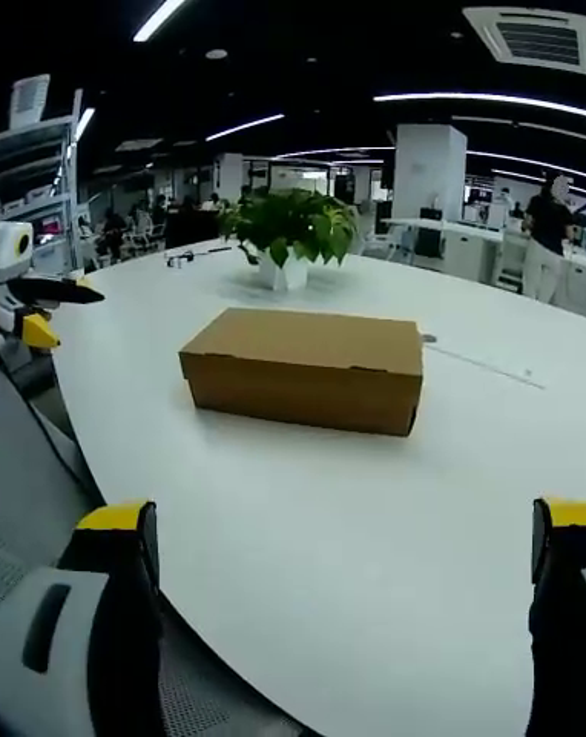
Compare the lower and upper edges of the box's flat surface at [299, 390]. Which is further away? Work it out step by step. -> Normal (right, down, forward): (-0.27, 0.54, -0.80)
Result: The lower edge.
